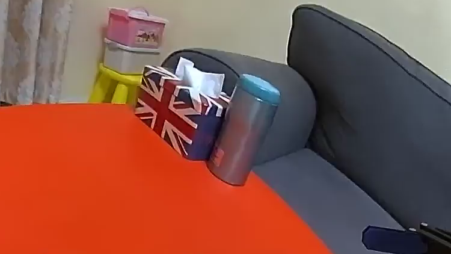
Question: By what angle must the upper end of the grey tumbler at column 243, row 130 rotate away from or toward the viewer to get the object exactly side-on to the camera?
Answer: turn it 16° away from the viewer

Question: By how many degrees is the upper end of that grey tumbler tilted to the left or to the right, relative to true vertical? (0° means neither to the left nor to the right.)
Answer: 1° left

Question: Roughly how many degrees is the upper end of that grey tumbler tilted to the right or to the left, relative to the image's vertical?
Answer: 20° right

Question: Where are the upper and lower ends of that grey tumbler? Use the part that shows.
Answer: column 261, row 78 and column 223, row 180

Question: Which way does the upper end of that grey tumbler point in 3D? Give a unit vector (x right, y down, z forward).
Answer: (0.36, -0.89, -0.28)

